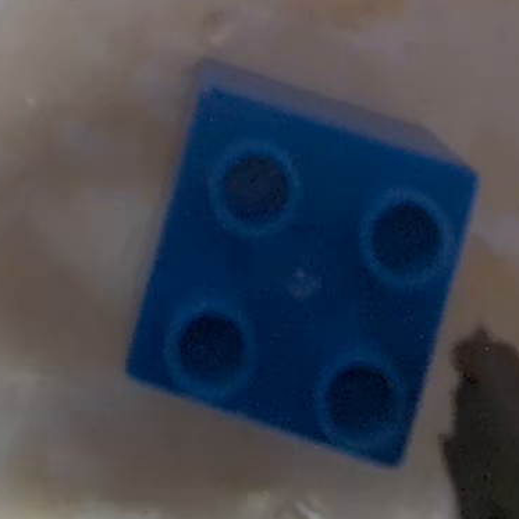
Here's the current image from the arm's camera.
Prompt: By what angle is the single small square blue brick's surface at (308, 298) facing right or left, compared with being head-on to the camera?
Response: 10° right.

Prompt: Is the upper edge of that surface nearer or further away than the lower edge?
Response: Nearer.

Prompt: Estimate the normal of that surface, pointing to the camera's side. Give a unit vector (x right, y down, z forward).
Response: x=0.12, y=0.30, z=-0.95

